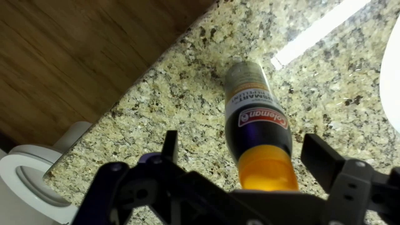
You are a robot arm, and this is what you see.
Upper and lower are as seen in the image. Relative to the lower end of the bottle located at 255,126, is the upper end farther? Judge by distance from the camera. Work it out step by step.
Ends: upper 241,62; lower 270,194
Axis, lower to upper (right, down, forward): (0.06, -0.58, 0.82)
Result: yep
